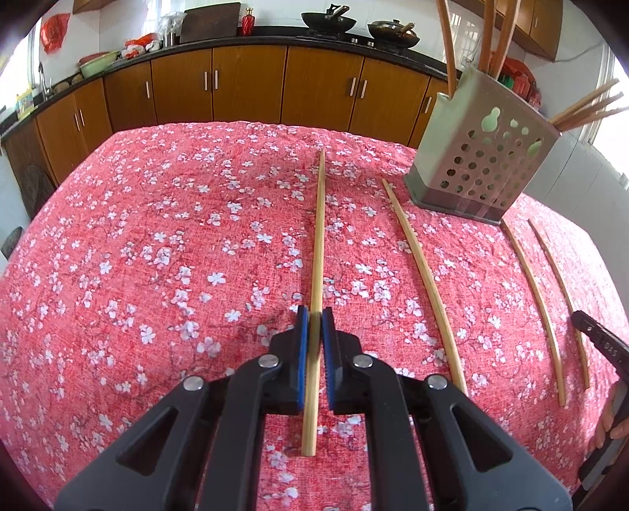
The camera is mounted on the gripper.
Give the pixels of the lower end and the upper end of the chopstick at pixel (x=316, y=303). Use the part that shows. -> (x=308, y=456) and (x=322, y=148)
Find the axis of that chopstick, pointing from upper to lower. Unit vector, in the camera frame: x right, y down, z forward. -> [-0.04, 0.78, -0.63]
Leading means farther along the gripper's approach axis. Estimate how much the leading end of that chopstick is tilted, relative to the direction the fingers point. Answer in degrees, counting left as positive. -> -4
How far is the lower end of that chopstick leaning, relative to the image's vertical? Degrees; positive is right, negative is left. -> -3
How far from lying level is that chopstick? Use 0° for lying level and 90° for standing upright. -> 0 degrees
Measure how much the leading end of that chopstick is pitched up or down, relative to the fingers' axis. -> Up by 36 degrees
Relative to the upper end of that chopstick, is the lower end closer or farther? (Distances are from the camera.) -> Closer
